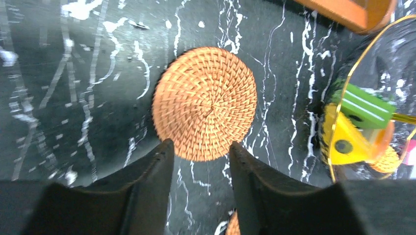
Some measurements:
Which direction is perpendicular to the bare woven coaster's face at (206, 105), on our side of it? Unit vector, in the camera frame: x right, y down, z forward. (0.47, 0.25, -0.85)
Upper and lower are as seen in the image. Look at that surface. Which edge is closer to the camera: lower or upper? the upper edge
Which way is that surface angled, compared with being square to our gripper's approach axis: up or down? up
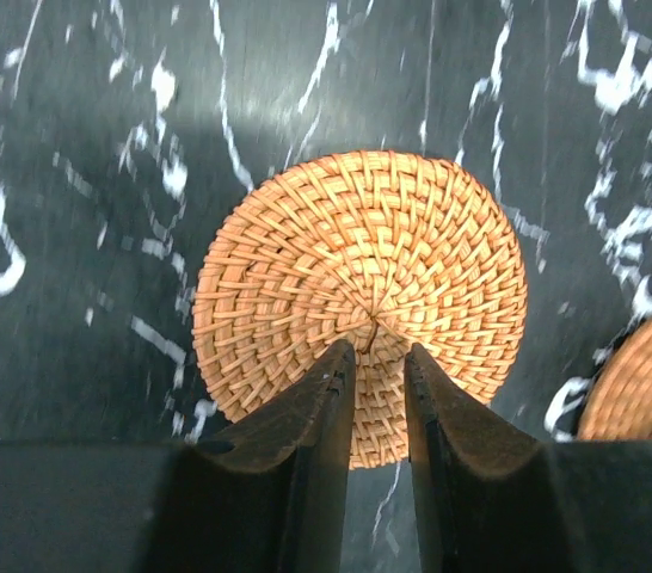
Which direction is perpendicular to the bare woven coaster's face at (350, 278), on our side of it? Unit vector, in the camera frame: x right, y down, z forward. (0.13, 0.21, -0.97)
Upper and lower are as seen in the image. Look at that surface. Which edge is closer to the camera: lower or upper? the upper edge
